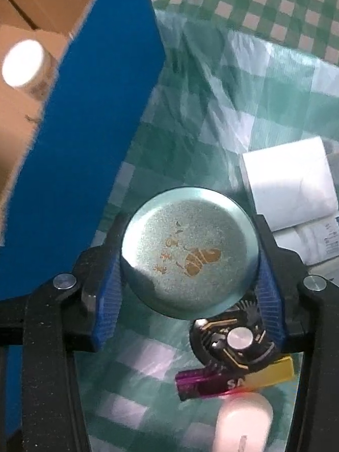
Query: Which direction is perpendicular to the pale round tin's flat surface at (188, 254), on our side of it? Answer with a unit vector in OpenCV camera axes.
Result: [-0.08, -0.04, -1.00]
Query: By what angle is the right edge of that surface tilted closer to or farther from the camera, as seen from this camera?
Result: 1° closer to the camera
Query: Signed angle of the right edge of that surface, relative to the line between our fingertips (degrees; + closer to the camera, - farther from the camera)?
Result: 1
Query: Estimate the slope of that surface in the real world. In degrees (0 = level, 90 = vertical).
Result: 6°
